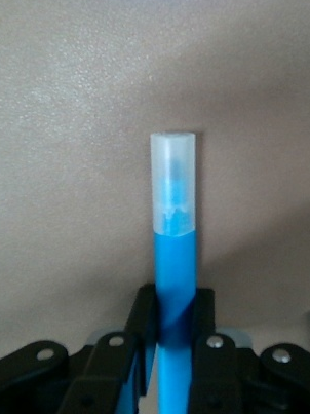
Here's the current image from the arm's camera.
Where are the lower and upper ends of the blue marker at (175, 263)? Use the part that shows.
(176, 413) and (173, 132)
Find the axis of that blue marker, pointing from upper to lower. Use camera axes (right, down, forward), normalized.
x=0.02, y=0.97, z=0.26
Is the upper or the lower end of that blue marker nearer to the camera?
Upper
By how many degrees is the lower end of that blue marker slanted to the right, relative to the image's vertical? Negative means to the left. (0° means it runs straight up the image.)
1
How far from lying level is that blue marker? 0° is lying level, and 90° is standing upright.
2°
